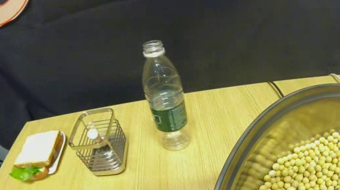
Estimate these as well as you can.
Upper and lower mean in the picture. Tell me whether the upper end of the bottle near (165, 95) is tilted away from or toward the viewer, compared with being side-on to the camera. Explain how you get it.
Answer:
Ends: upper (152, 40); lower (178, 149)
Axis, lower to upper (right, down, forward): (-0.18, -0.91, -0.38)
Result: toward
